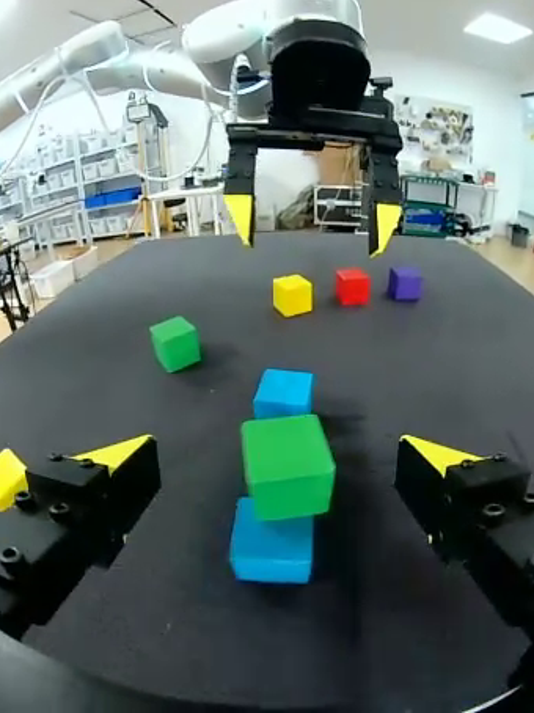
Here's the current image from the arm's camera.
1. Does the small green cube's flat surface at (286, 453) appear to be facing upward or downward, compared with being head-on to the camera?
Upward.
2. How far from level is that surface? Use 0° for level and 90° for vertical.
4 degrees.
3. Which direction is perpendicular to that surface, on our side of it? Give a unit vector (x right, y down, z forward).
x=-0.09, y=-0.86, z=-0.50
